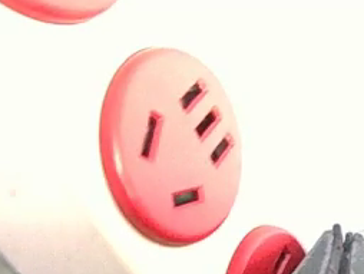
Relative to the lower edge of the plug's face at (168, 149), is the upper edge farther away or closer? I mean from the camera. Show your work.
Normal (right, down, forward): (0.74, -0.12, -0.66)
Result: Farther away

